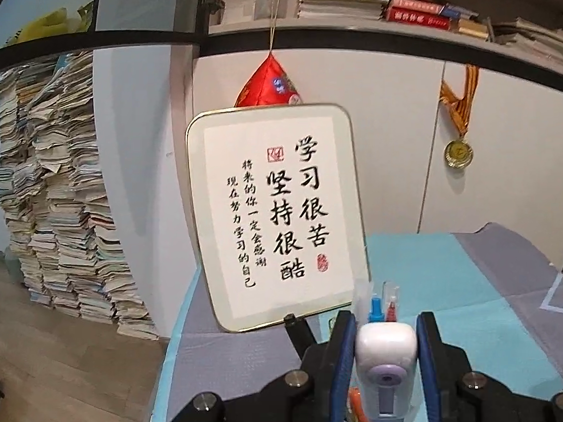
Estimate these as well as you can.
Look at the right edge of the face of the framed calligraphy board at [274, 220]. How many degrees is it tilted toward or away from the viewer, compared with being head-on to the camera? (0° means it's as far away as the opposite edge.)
Away by 8 degrees.
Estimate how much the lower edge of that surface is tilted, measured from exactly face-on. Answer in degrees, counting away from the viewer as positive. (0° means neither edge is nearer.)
1
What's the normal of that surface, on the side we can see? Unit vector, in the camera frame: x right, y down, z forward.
[0.16, -0.01, -0.99]
